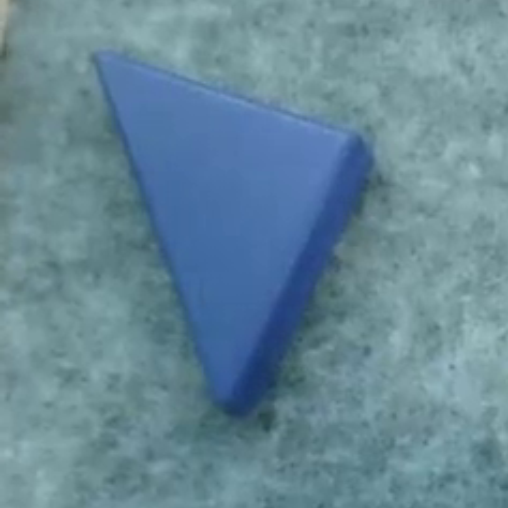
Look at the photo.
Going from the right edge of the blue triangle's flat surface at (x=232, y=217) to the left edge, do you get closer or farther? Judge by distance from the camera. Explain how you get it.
Normal (right, down, forward): [-0.44, -0.31, -0.84]
Result: Farther.
